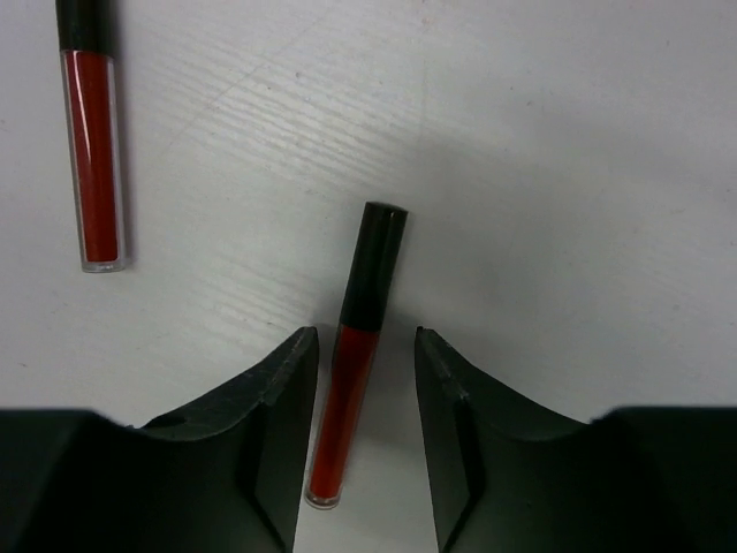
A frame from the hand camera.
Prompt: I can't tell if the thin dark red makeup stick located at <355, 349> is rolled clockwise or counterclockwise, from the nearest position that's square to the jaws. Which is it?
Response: clockwise

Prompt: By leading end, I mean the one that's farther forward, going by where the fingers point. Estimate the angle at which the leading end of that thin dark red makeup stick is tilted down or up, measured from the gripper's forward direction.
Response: up by 54°

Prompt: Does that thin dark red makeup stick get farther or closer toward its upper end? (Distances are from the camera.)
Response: closer

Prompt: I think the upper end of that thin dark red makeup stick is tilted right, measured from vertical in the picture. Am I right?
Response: yes

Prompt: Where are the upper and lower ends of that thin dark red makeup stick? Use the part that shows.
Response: <386, 204> and <321, 508>

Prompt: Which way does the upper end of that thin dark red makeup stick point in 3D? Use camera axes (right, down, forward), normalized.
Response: x=0.20, y=-0.95, z=-0.22

